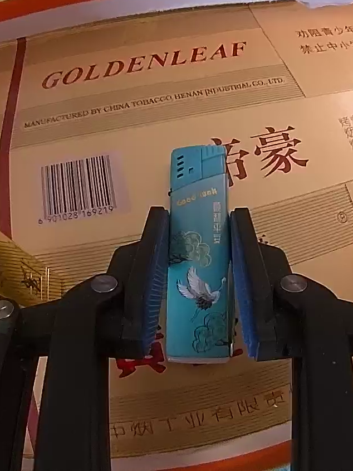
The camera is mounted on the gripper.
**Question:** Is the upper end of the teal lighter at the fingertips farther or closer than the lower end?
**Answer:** farther

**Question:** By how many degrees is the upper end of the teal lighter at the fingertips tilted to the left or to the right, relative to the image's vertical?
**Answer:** 0 degrees

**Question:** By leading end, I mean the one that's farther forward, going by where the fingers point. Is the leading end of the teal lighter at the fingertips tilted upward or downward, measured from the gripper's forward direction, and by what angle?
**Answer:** 45 degrees up

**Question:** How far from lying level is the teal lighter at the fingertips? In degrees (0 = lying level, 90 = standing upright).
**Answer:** 6 degrees

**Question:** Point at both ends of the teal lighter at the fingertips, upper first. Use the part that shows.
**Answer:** <199, 145> and <198, 363>

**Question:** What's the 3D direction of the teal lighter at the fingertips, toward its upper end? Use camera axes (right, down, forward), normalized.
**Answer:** x=0.03, y=-0.98, z=0.20

